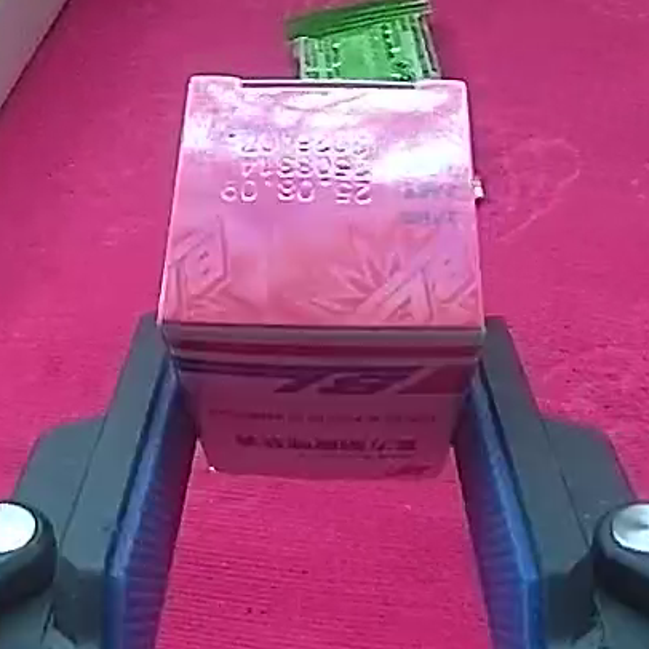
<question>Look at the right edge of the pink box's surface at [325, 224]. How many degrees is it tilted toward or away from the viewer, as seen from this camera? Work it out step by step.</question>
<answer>Normal (right, down, forward): x=-0.06, y=-0.39, z=-0.92
Result: toward the viewer by 4 degrees</answer>
